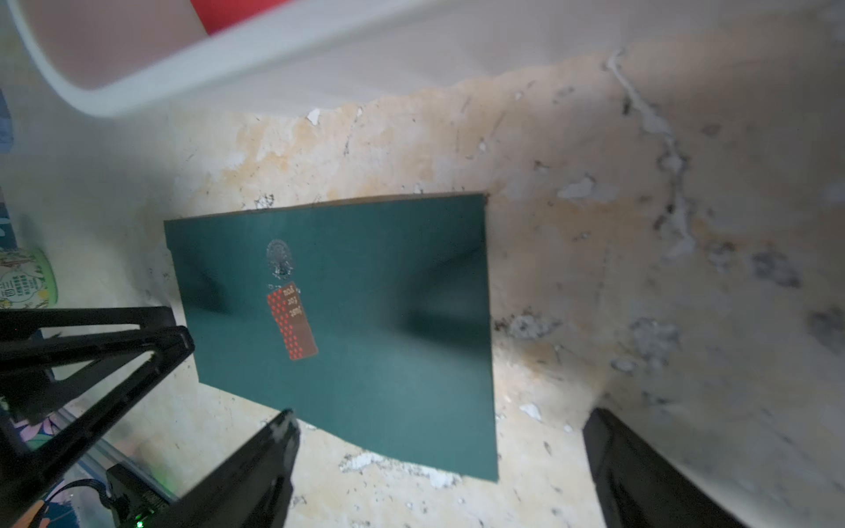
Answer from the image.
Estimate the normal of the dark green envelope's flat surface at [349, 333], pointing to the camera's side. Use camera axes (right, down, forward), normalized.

[-0.45, 0.21, -0.87]

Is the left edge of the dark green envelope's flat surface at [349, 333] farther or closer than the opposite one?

farther

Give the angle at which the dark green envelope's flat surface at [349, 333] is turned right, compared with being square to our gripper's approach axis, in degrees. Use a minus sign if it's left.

-25

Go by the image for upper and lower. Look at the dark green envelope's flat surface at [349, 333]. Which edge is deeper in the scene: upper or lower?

the lower edge

